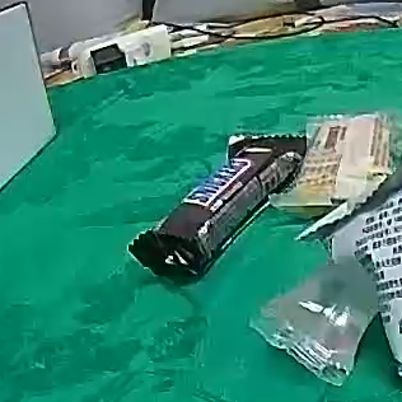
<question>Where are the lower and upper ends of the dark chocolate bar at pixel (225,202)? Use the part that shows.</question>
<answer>(155,276) and (299,131)</answer>
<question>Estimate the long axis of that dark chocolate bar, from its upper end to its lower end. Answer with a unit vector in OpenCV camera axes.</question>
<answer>(-0.41, 0.42, -0.81)</answer>
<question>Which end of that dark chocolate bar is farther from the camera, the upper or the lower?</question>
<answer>the upper end</answer>
